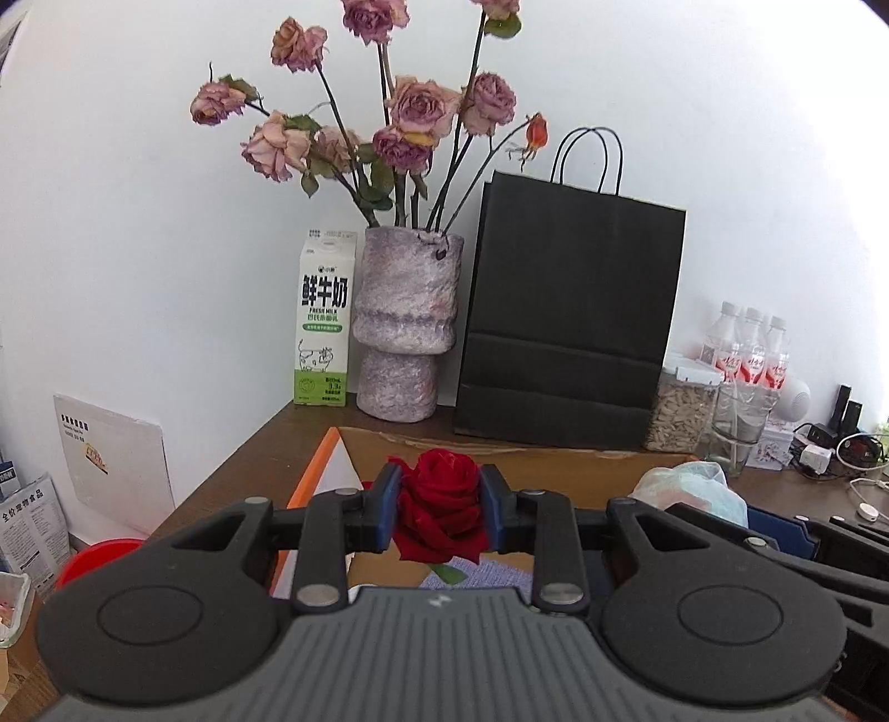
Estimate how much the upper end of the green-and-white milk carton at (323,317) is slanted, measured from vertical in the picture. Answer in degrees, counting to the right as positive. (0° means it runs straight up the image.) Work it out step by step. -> Ends: upper (329,230); lower (321,405)
Result: 3
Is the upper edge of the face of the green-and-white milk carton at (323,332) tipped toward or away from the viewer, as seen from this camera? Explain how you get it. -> Normal (right, down, forward): (0.20, 0.25, -0.95)
Result: toward the viewer
